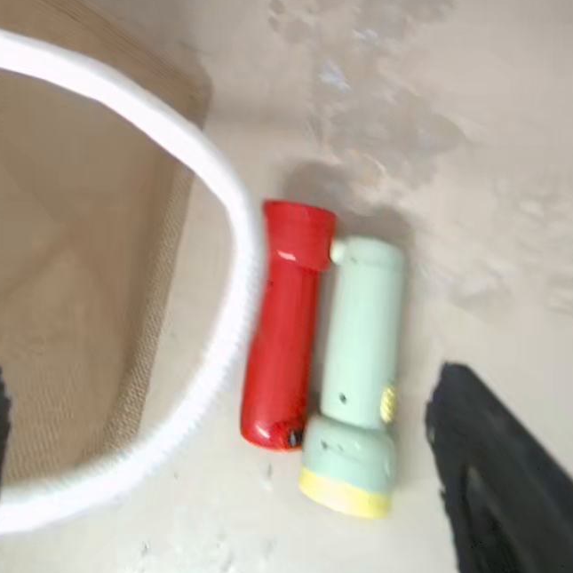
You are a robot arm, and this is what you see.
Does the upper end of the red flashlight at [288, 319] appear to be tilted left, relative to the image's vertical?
No.
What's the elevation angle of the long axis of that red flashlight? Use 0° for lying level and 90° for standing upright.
3 degrees.
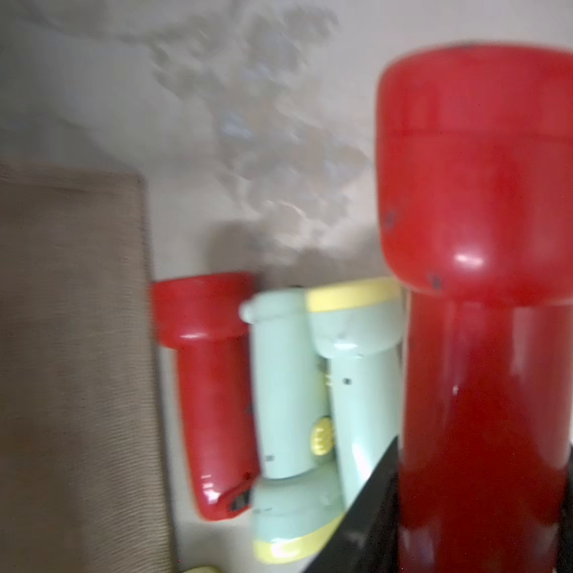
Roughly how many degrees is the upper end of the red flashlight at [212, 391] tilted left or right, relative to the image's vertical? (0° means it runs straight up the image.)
7 degrees left.
